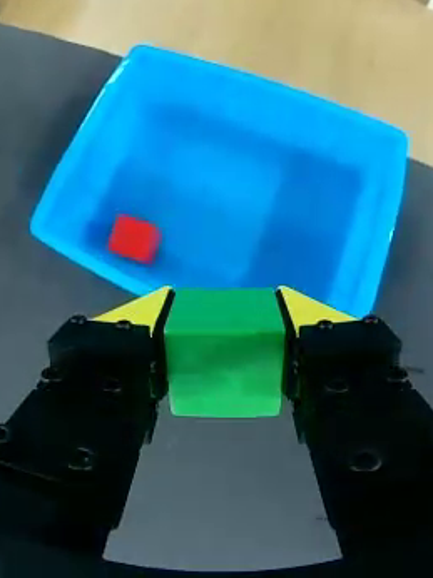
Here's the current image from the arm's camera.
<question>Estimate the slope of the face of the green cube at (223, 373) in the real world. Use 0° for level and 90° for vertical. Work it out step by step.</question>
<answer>Normal (right, down, forward): (-0.01, 0.43, -0.90)
Up: (-0.06, -0.04, -1.00)
Result: 28 degrees.</answer>
